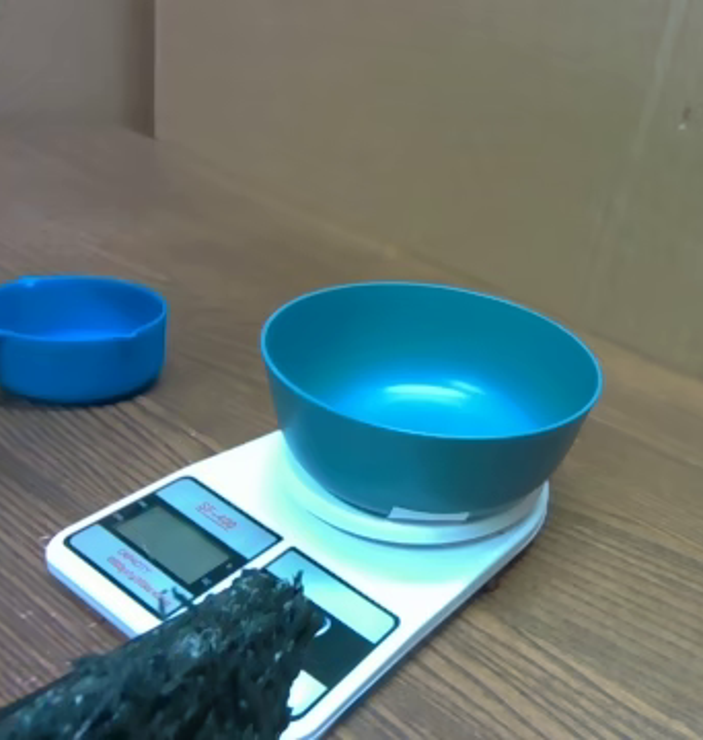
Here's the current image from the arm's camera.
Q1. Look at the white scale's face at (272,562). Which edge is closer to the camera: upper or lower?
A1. Lower

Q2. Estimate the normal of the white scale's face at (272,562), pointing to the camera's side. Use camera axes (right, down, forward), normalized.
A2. x=0.01, y=-0.84, z=-0.54

